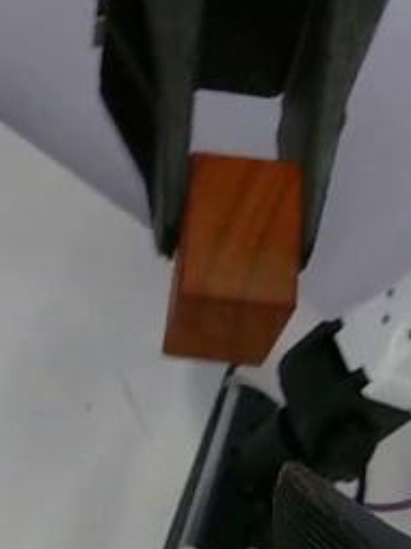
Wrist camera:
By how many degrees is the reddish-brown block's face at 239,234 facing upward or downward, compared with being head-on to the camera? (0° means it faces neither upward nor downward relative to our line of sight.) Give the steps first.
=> Normal (right, down, forward): x=0.15, y=-0.44, z=-0.88
Result: Up by 29°
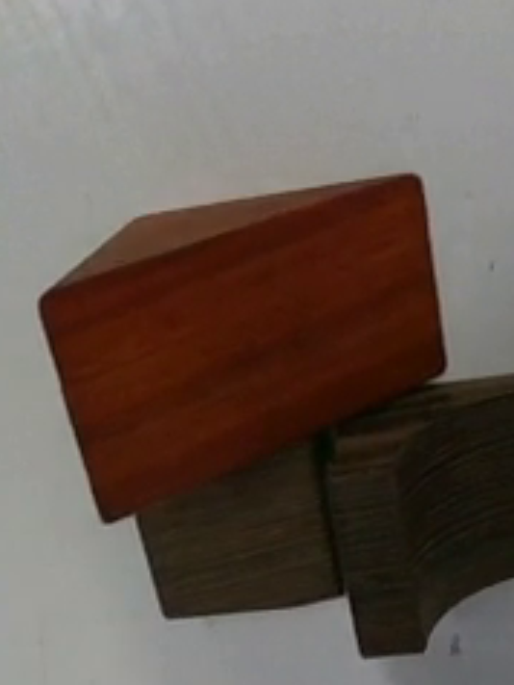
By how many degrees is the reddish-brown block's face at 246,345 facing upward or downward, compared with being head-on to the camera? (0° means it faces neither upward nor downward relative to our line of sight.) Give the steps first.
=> Normal (right, down, forward): x=0.55, y=0.07, z=-0.83
Result: Down by 5°
